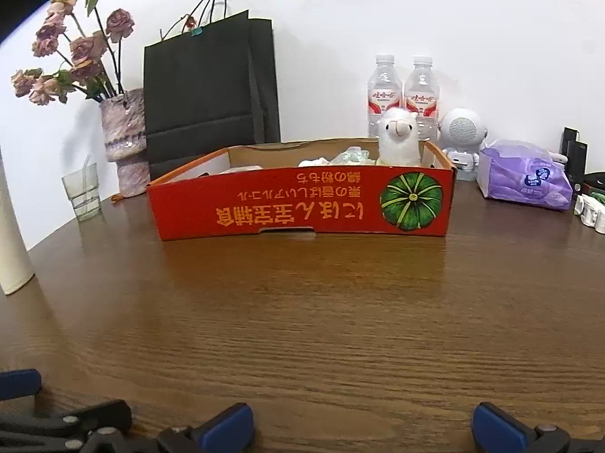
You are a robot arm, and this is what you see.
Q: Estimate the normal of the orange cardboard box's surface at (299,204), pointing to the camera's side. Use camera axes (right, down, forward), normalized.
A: [-0.20, 0.42, -0.88]
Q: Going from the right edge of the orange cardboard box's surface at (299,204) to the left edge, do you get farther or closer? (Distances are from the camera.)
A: farther
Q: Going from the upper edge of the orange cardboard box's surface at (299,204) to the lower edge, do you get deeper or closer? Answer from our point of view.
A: deeper
